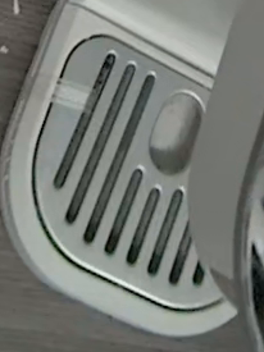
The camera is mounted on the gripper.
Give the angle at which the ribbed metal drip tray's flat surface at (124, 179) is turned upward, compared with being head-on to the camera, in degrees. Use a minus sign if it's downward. -1
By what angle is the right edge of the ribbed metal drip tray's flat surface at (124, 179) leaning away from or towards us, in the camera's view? away by 15 degrees
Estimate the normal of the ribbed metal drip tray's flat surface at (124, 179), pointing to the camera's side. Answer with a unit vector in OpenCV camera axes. (0.26, 0.01, -0.96)
